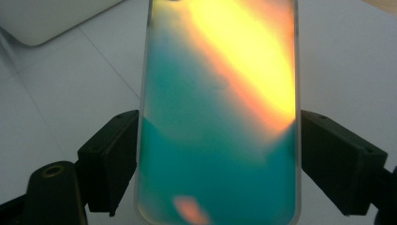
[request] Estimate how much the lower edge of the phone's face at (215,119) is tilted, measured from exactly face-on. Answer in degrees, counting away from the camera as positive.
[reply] -2
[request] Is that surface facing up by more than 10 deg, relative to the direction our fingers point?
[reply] yes
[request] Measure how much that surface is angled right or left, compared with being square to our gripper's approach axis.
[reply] 2 deg left
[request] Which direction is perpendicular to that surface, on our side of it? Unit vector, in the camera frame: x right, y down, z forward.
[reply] x=-0.02, y=-0.07, z=-1.00
